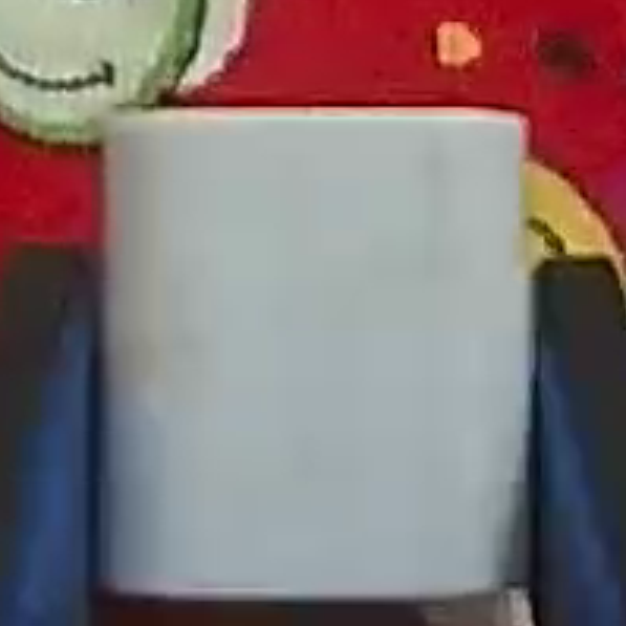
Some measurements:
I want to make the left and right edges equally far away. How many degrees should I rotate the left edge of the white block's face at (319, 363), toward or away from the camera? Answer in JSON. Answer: {"turn": "away", "degrees": 2}
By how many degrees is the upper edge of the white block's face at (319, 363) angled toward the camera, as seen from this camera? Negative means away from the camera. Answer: -1
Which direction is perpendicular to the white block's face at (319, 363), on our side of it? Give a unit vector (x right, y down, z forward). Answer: [0.03, -0.03, -1.00]
